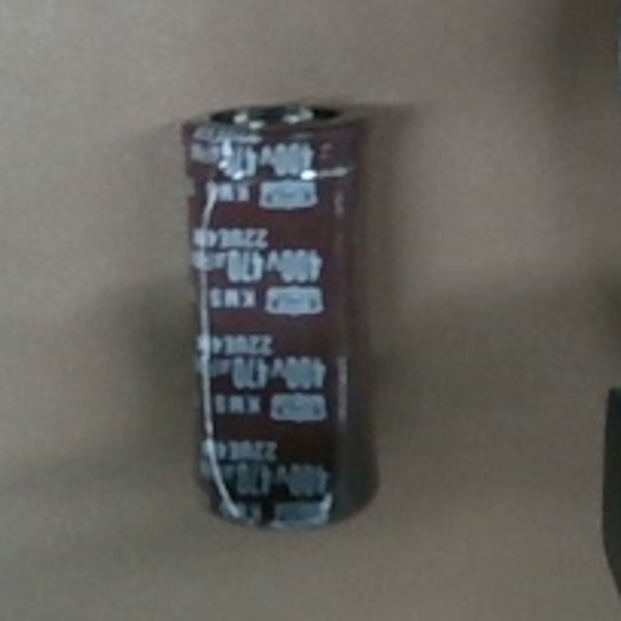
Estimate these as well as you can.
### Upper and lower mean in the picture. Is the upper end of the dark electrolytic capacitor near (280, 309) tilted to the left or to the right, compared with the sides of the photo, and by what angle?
4° left

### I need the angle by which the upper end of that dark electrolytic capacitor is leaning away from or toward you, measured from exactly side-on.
18° toward

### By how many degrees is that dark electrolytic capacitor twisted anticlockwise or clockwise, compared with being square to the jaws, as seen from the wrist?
2° anticlockwise

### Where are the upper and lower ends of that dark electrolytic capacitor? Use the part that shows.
(267, 107) and (294, 527)

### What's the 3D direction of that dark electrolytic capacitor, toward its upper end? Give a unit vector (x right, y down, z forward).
[-0.06, -0.95, -0.31]

